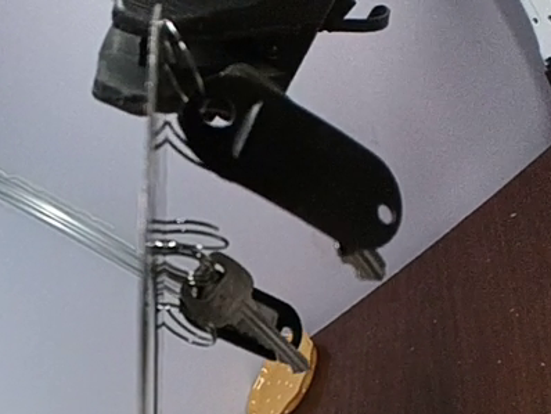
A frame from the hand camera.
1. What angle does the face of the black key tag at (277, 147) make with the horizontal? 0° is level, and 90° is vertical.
86 degrees
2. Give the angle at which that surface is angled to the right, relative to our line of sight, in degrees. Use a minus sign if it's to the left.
4
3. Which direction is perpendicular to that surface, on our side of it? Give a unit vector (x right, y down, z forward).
[0.06, 0.13, -0.99]
